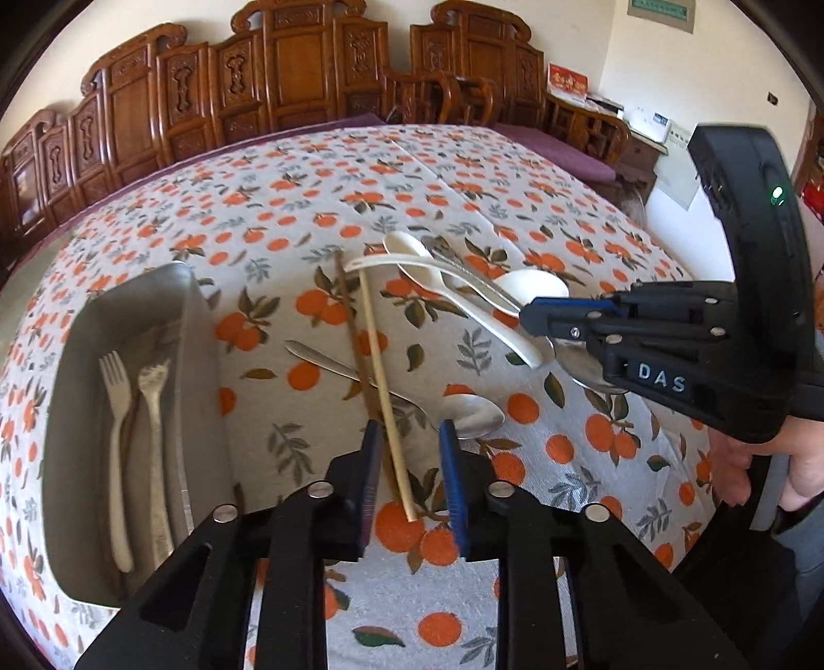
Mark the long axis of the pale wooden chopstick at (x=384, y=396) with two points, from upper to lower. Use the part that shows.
(x=360, y=270) and (x=412, y=521)
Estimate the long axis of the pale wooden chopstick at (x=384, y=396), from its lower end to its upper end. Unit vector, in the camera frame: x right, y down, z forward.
[-0.22, -0.76, 0.61]
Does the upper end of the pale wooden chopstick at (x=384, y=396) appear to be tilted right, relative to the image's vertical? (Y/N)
N
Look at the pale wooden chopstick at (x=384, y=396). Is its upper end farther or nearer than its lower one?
farther
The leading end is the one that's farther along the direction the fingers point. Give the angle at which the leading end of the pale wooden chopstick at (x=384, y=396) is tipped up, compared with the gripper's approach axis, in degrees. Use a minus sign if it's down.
39
